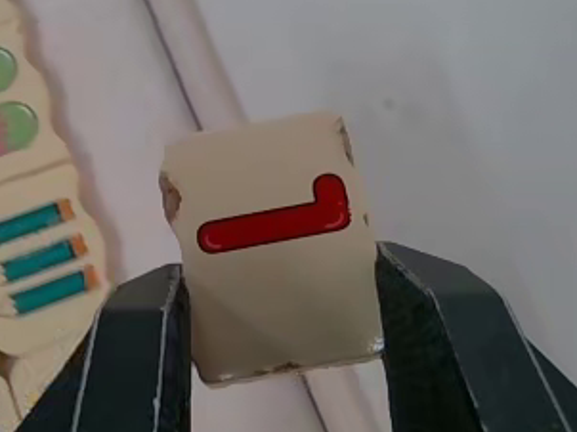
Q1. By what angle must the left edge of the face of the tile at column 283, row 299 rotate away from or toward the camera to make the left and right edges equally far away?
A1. turn it 2 degrees away from the camera

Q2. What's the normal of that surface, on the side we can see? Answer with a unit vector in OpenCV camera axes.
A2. [0.04, -0.03, -1.00]

